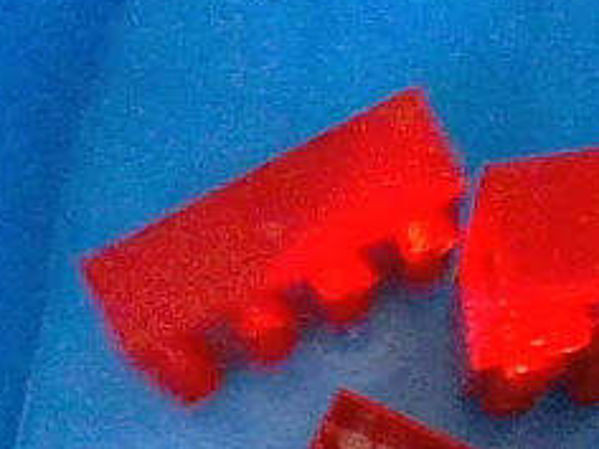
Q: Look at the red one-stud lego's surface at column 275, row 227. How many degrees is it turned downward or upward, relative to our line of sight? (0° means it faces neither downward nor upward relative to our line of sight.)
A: 20 degrees upward
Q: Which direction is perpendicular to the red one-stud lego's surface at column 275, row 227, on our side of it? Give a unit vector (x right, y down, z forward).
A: (-0.11, -0.35, -0.93)
